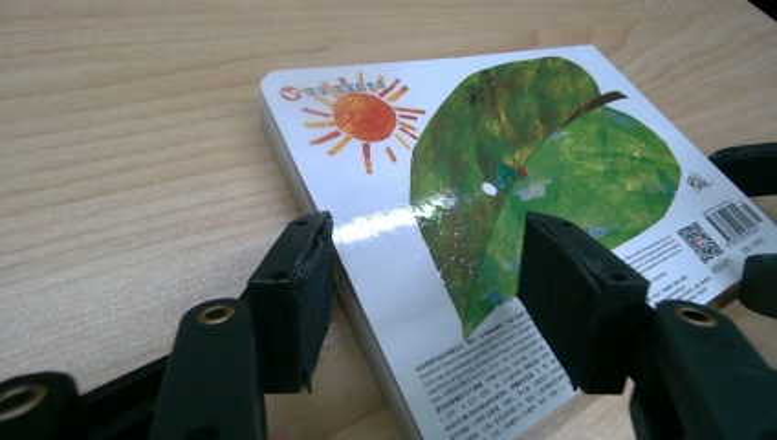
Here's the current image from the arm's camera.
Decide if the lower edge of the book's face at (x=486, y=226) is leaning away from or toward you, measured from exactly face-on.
Toward.
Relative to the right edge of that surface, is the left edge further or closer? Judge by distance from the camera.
Closer.
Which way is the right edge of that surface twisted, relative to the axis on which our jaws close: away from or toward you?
Away.
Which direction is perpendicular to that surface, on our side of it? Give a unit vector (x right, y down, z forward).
(0.23, -0.49, -0.84)
